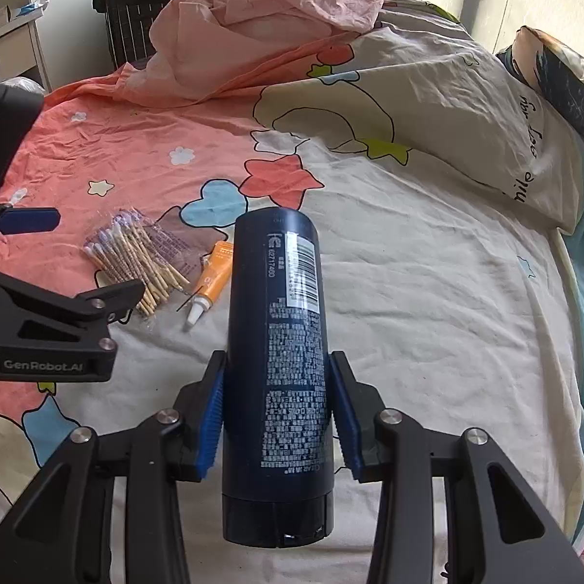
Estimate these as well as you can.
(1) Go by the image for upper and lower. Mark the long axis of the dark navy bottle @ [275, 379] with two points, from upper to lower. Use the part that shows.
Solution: [277, 207] and [274, 547]
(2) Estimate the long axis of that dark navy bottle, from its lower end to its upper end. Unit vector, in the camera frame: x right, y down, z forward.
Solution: x=-0.01, y=-0.89, z=0.45
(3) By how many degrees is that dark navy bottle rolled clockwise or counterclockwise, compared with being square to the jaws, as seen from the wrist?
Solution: 1 degree CW
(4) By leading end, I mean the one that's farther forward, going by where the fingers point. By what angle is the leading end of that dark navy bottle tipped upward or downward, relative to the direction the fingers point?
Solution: 47 degrees up
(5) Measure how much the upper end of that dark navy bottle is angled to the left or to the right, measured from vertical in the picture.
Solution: 1 degree right
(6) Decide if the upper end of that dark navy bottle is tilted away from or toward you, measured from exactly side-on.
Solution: away
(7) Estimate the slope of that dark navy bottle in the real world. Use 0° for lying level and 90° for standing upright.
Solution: 4 degrees
